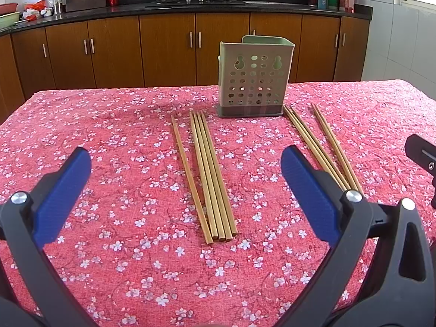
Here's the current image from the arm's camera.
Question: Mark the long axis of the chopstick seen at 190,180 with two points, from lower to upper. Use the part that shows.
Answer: 210,243 and 171,115

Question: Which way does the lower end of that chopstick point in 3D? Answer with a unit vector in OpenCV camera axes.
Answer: x=0.31, y=0.66, z=-0.69

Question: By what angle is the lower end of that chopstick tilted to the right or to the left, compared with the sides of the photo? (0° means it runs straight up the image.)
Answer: 17 deg right.

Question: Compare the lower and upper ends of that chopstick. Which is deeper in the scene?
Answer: Upper.

